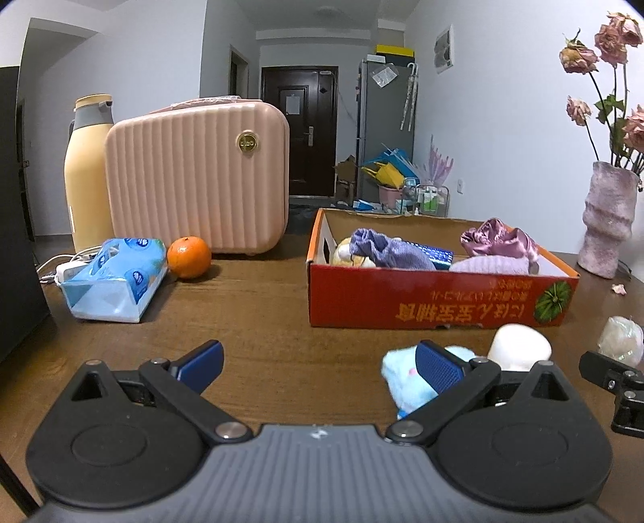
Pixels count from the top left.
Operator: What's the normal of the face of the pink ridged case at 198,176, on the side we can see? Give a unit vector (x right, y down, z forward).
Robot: x=0.02, y=0.39, z=-0.92
